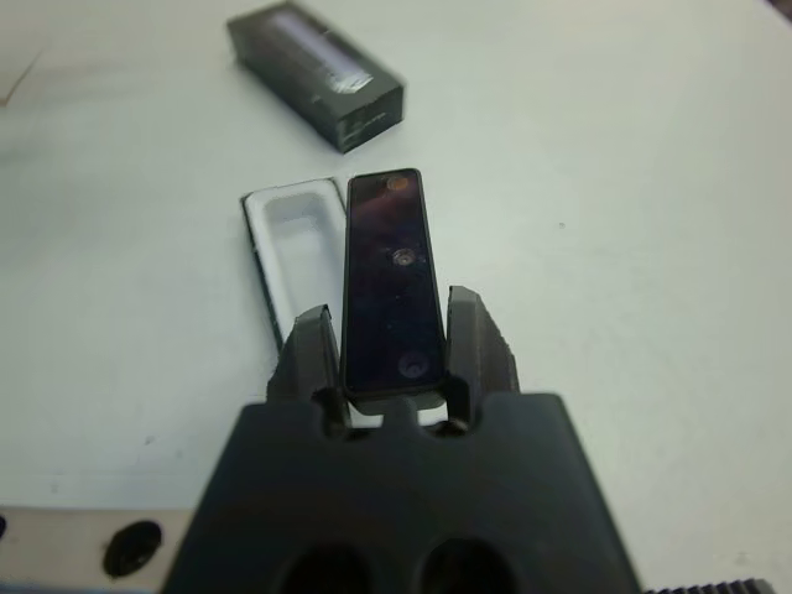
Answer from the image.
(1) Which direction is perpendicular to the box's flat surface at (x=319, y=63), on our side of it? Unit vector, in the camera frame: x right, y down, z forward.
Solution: x=0.05, y=-0.43, z=-0.90
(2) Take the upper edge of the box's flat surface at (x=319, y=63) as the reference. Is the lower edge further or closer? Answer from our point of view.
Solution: Closer
